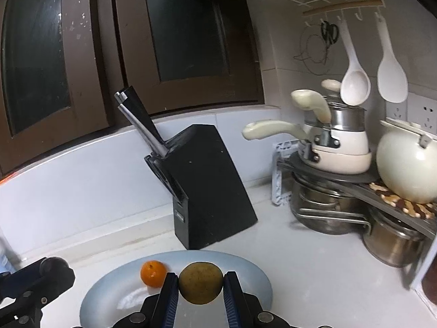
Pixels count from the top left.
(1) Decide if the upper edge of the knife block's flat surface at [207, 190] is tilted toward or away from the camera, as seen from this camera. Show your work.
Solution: Normal (right, down, forward): (0.50, 0.21, -0.84)
Result: Toward the camera.
